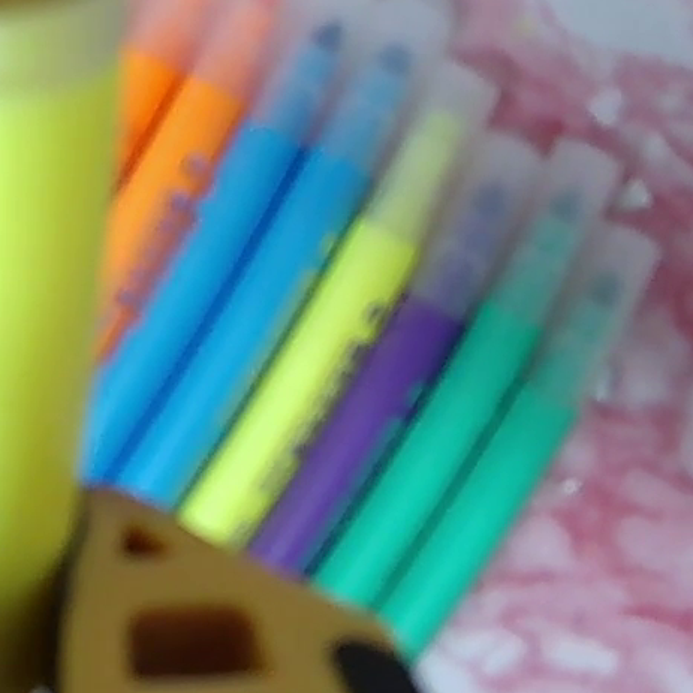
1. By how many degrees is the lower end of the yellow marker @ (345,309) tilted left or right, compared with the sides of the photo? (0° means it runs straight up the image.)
Left by 29°.
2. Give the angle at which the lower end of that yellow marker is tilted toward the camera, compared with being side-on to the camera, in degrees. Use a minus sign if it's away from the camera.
-2
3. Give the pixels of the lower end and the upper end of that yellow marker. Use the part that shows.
(203,537) and (466,69)
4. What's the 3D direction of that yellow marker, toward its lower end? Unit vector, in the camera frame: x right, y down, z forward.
x=-0.49, y=0.87, z=0.06
